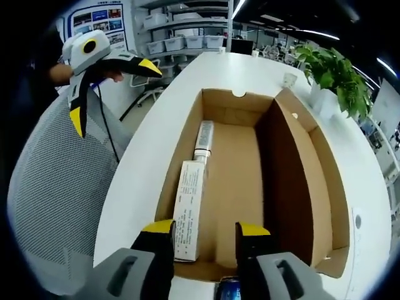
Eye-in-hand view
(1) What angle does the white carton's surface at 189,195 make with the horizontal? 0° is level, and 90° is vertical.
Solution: 1 degree
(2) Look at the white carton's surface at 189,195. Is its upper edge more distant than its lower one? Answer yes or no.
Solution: yes
